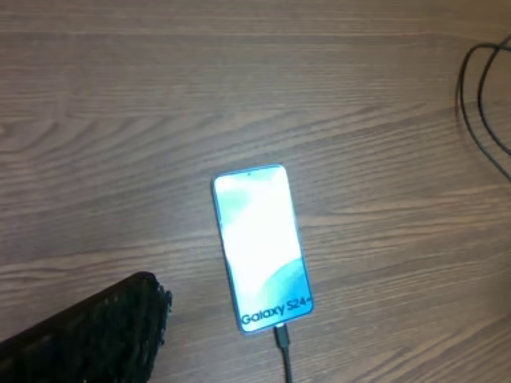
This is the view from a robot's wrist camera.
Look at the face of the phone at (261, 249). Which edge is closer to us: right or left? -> Left
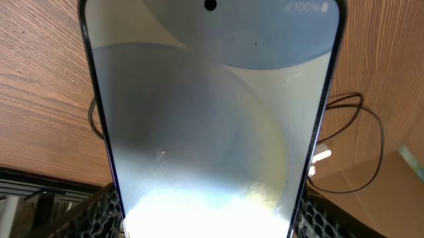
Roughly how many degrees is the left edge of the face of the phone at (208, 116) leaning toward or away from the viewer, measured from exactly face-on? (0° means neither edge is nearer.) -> Away by 3 deg
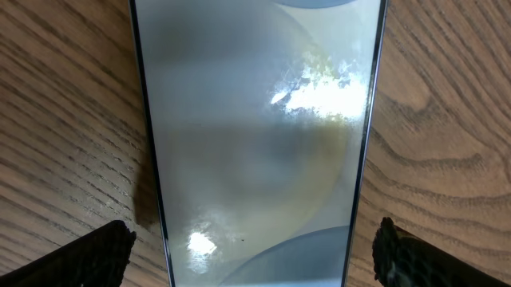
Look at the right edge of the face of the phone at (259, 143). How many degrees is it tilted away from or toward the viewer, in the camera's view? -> Away by 5 deg
